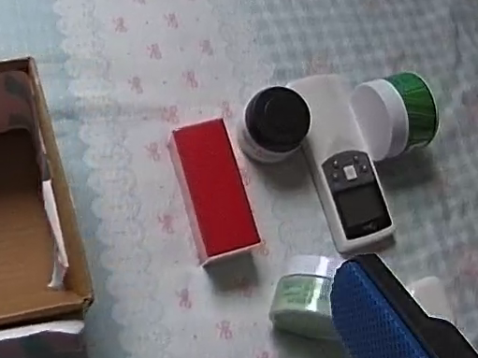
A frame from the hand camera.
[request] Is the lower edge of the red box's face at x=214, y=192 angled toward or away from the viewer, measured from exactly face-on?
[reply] Toward
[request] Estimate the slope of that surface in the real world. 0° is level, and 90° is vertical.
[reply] 10°
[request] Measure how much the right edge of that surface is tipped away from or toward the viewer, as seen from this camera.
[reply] 7° away
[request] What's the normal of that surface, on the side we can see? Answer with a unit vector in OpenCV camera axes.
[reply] [0.15, -0.26, -0.95]
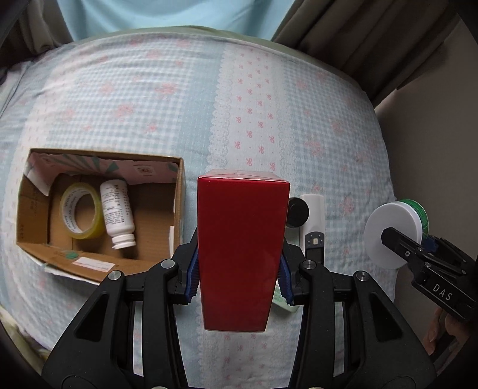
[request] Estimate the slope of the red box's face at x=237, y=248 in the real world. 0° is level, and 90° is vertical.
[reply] 26°
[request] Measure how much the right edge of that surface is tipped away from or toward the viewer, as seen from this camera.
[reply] 2° away
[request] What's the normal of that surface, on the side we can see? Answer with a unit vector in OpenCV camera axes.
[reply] [0.03, 0.19, -0.98]
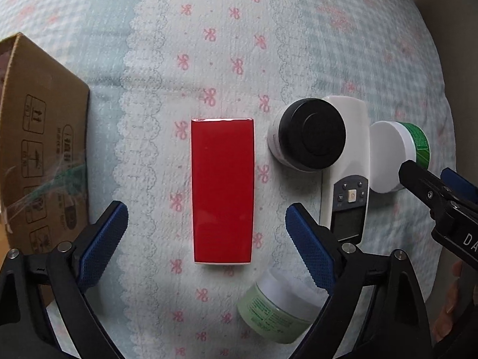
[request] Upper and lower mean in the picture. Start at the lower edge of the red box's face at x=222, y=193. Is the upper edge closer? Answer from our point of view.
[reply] Yes
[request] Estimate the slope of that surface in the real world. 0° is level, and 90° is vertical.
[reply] 7°
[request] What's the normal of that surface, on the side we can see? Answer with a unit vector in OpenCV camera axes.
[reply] [0.07, 0.13, -0.99]
